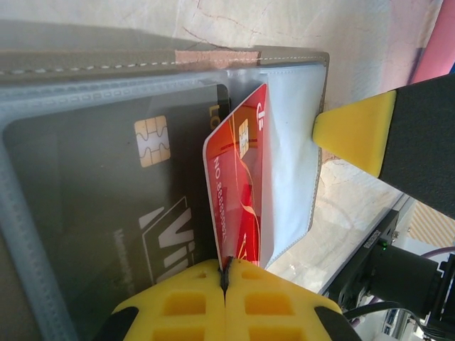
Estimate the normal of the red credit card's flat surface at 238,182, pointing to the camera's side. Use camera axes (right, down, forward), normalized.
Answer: x=0.88, y=0.14, z=-0.45
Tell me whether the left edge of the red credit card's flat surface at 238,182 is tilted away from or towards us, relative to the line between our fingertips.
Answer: Towards us
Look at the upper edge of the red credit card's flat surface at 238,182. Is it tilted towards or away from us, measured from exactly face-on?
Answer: Towards us
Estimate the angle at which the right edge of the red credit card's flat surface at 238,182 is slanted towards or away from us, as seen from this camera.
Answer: Away from us by 66 degrees
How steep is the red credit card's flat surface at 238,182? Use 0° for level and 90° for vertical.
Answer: 15 degrees
